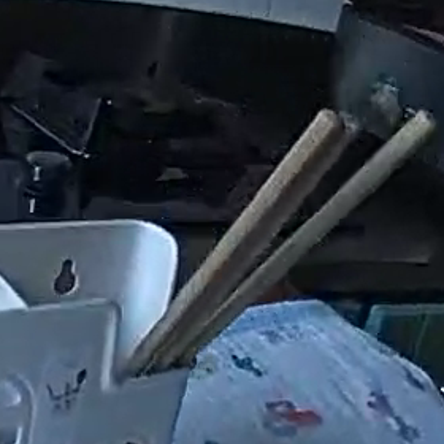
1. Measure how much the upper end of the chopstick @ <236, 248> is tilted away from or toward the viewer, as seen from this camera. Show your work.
Ends: upper <342, 118>; lower <129, 379>
Axis, lower to upper (right, down, forward): (0.50, -0.64, -0.58)
Result: 37 degrees toward the viewer
